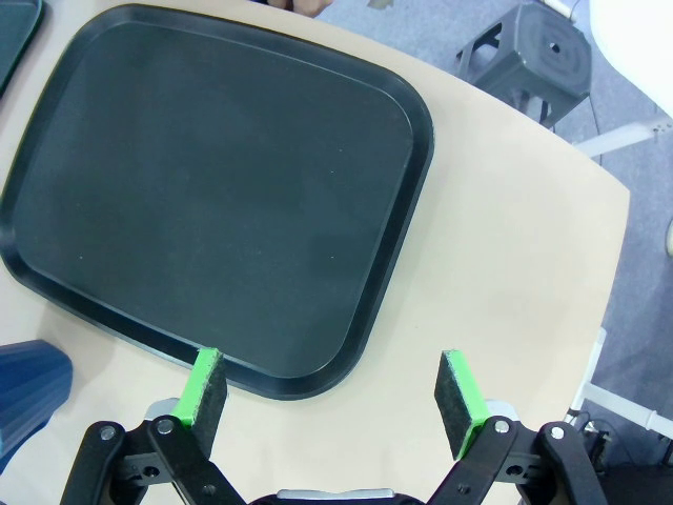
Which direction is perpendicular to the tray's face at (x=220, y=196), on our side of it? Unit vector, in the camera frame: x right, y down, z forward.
(0.09, 0.00, -1.00)

